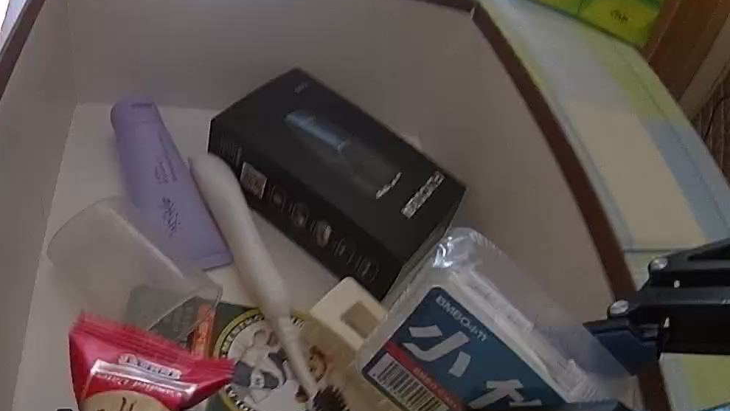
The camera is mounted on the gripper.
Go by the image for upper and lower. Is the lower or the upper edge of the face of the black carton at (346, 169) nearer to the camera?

the lower edge

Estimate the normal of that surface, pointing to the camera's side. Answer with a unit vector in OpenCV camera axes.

x=0.32, y=-0.62, z=-0.71

